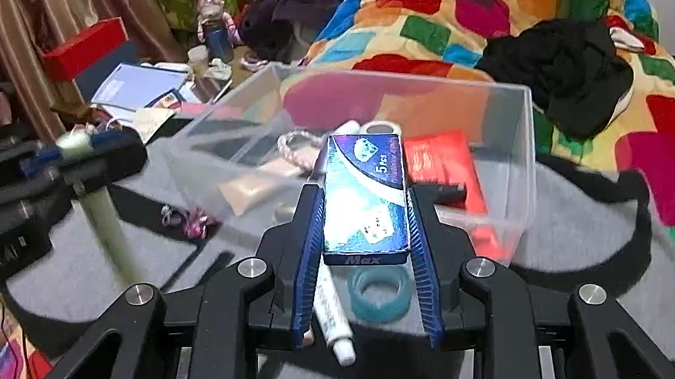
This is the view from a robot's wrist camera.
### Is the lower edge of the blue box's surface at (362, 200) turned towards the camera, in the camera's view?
Yep

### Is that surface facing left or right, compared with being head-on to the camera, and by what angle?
Left by 1°

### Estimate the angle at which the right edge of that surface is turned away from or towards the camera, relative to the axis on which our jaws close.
Towards by 1°

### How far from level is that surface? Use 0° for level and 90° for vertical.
18°

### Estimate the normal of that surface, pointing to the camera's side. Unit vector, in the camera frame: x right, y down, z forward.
[-0.06, -0.52, -0.85]

